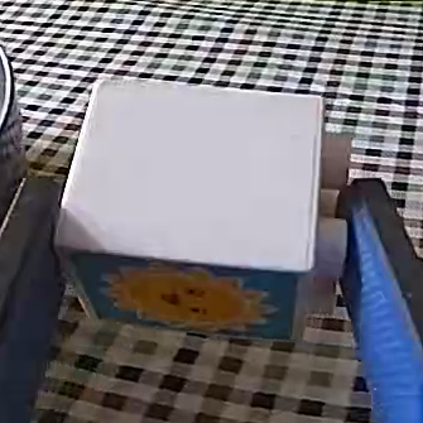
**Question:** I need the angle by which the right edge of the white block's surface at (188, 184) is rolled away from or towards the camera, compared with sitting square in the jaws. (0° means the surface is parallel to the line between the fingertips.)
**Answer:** towards the camera by 1 deg

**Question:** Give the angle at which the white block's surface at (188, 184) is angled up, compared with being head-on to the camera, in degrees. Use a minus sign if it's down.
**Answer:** 27

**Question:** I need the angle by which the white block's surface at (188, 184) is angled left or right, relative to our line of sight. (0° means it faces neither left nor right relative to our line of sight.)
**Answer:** left by 2 deg

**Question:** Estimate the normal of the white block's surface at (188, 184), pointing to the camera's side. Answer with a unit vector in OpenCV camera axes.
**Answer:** [-0.01, -0.43, -0.90]

